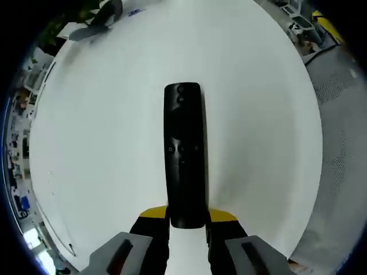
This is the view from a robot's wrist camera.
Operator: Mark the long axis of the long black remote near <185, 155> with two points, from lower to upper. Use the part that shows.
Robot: <187, 228> and <183, 82>
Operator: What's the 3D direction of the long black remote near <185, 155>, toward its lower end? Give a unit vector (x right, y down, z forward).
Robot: (0.02, 1.00, -0.08)
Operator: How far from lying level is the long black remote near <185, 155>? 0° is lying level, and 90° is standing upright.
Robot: 0°
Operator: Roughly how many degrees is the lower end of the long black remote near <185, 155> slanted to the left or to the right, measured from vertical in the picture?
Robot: to the right by 2°
